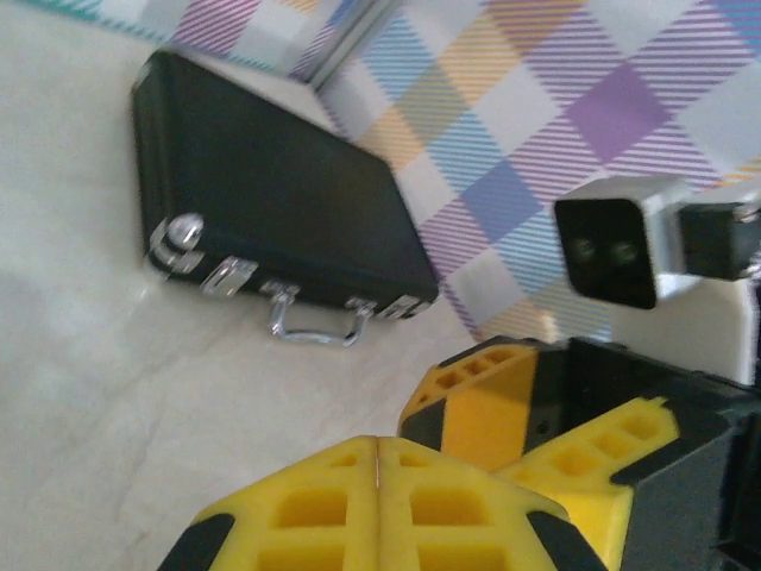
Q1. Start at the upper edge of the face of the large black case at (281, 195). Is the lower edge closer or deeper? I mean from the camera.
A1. closer

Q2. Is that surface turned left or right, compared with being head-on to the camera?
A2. right

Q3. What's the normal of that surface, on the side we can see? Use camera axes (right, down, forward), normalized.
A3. x=0.68, y=-0.52, z=-0.52

